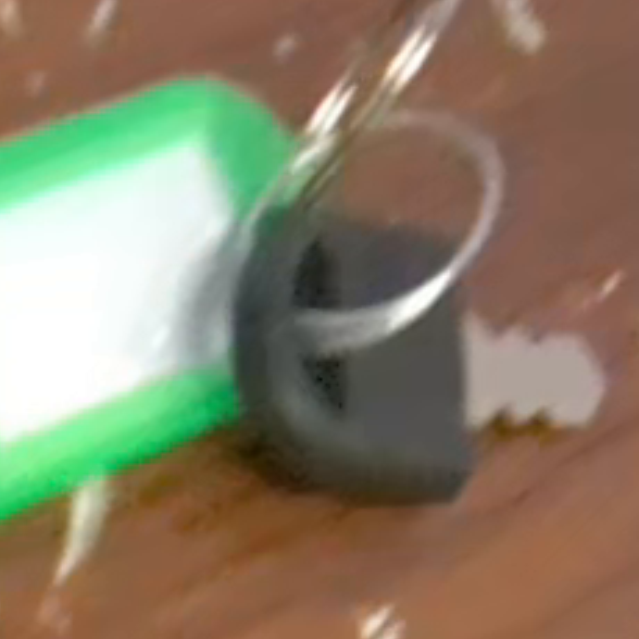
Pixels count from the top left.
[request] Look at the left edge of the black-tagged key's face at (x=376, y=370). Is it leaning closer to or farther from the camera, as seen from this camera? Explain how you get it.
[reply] Normal (right, down, forward): (0.63, -0.47, -0.61)
Result: closer
